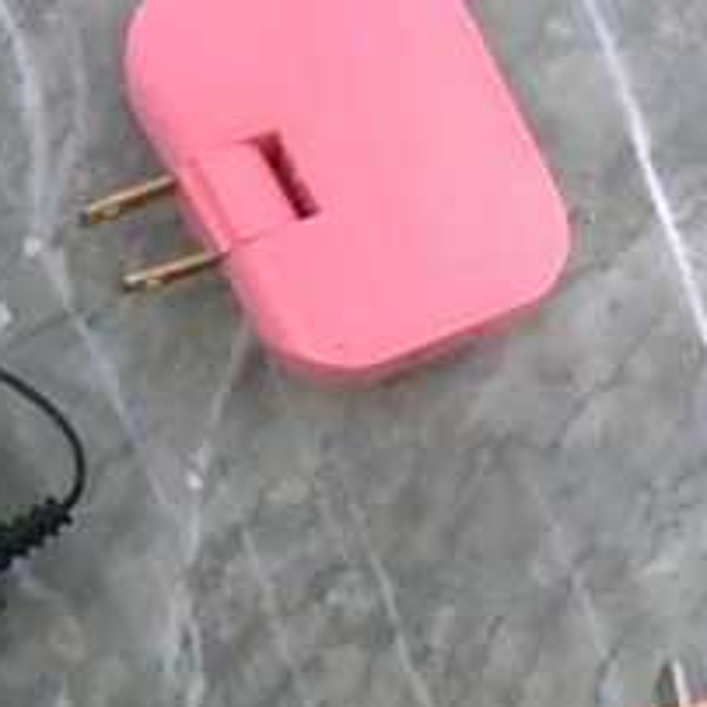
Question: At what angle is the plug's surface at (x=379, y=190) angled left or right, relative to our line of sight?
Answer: Right by 9 deg

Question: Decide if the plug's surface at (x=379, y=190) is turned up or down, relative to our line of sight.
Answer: Up

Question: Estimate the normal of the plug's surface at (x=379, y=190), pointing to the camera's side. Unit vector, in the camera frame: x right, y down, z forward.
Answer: [0.12, -0.26, -0.96]

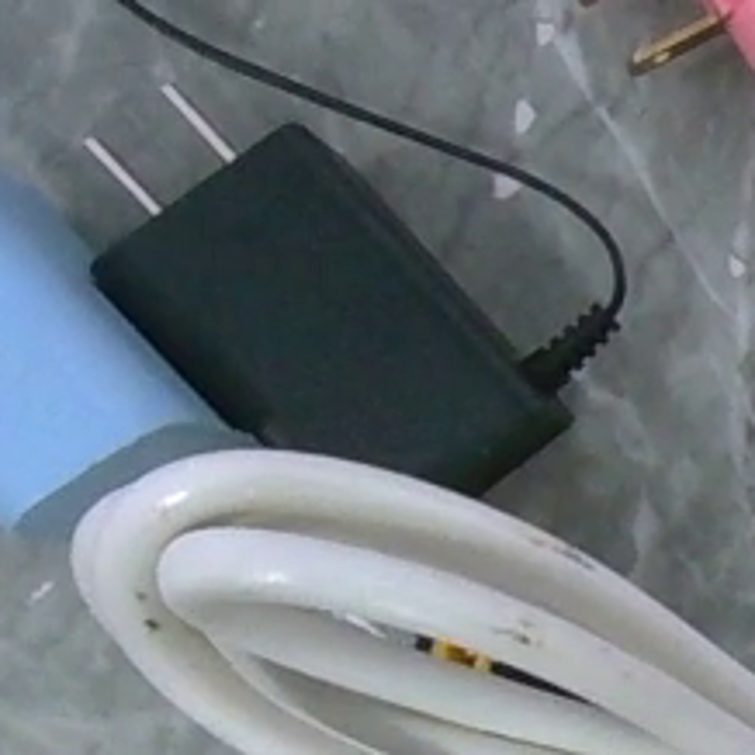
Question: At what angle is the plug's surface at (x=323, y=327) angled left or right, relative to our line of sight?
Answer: Left by 16 deg

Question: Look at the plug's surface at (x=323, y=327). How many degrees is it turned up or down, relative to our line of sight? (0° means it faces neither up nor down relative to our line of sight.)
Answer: Up by 8 deg

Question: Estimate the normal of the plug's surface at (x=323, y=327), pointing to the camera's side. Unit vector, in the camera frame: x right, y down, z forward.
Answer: [-0.25, -0.11, -0.96]

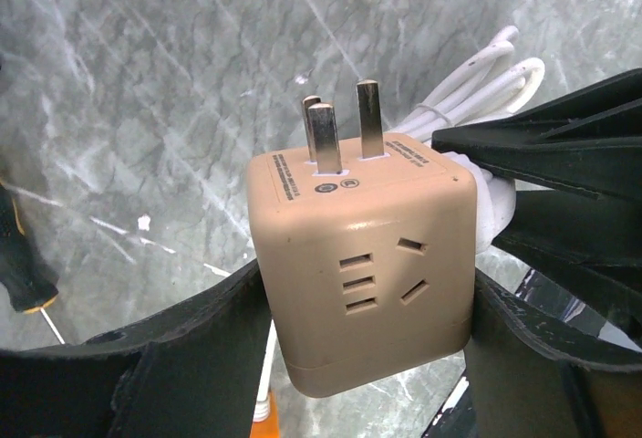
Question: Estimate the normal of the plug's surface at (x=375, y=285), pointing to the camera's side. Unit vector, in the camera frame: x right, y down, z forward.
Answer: [0.17, 0.39, -0.90]

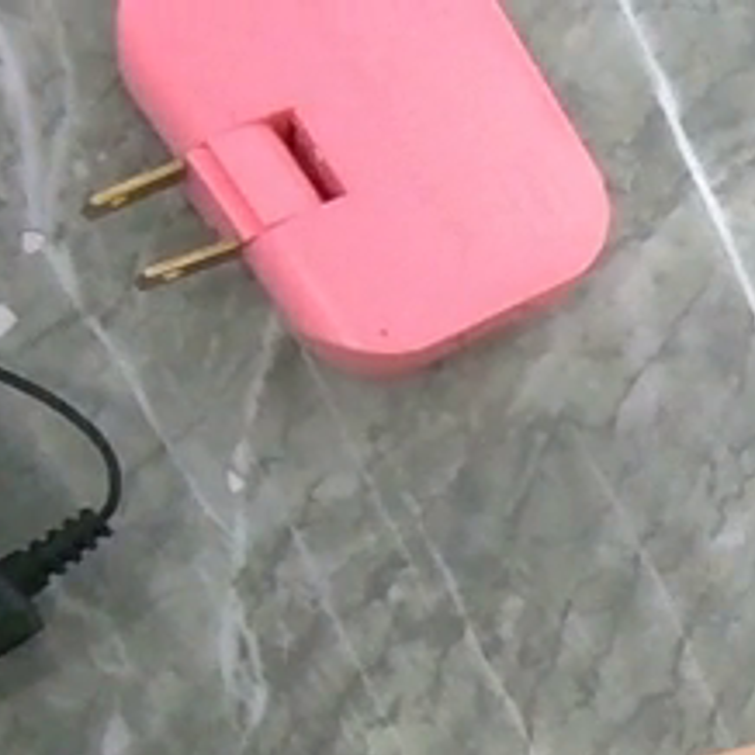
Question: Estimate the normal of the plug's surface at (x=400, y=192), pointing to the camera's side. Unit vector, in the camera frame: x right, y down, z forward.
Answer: [0.13, -0.25, -0.96]

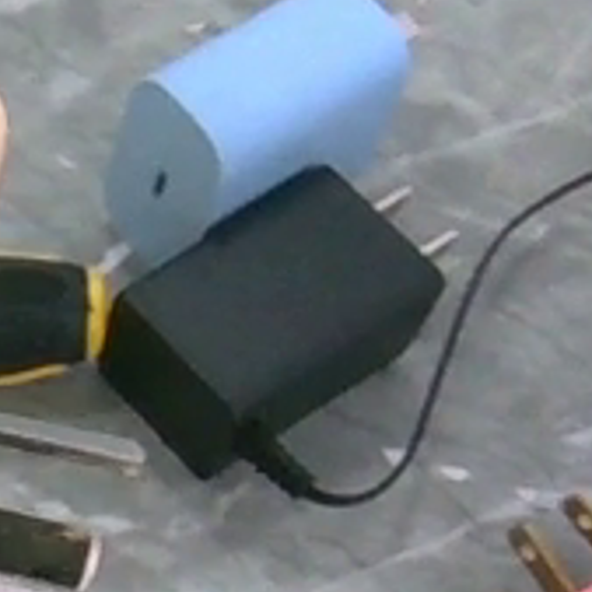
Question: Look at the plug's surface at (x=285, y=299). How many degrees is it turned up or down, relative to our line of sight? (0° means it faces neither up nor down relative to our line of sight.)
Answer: Up by 35 deg

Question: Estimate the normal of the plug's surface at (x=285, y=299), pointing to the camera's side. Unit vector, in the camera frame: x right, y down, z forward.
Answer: [0.24, -0.56, -0.79]

